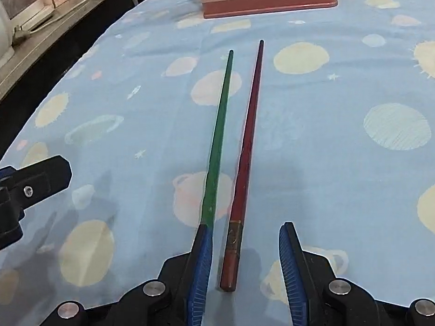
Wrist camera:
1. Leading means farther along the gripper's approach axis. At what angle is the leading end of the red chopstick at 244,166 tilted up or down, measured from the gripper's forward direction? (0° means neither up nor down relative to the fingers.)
38 degrees up
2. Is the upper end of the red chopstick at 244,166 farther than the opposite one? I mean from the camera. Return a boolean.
True
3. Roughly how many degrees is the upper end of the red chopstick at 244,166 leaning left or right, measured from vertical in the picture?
8 degrees right
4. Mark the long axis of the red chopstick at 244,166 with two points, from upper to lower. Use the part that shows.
261,40 and 226,292
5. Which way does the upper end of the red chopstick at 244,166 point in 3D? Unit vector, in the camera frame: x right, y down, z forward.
(0.17, -0.79, 0.59)
